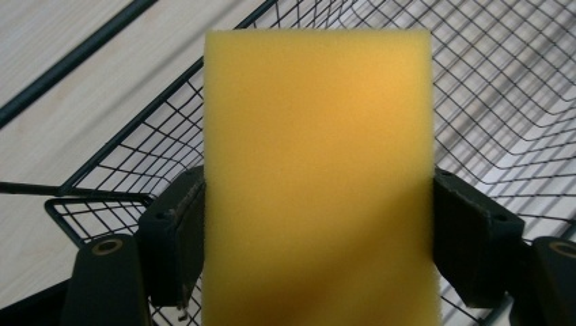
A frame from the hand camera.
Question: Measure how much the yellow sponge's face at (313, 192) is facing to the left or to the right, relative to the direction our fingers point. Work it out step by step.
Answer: Normal (right, down, forward): [0.01, 0.00, -1.00]
Fingers: [0.00, -0.30, 0.95]
Result: to the right by 1 deg

